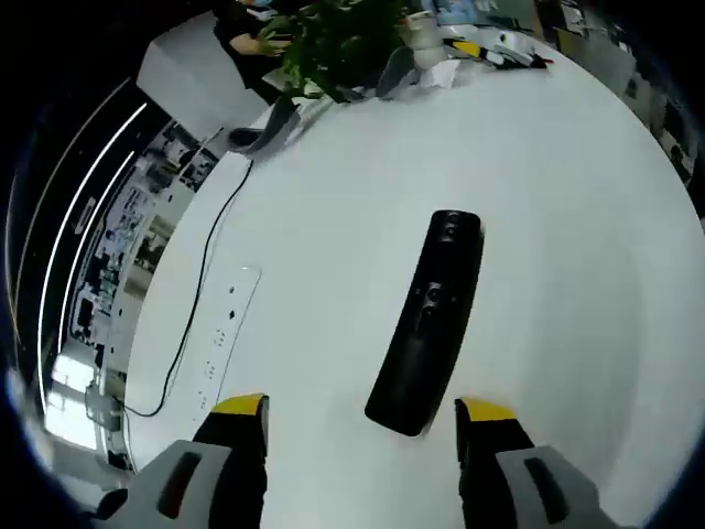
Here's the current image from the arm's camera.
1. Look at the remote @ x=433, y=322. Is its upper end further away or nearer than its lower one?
Further away
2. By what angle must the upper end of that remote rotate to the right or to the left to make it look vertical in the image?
Turn it to the left by 18°
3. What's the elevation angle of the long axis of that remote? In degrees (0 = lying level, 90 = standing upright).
1°
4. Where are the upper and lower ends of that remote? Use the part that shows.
x=463, y=211 and x=390, y=430
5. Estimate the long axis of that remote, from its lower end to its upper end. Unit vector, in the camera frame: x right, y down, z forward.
x=0.37, y=-0.89, z=0.27
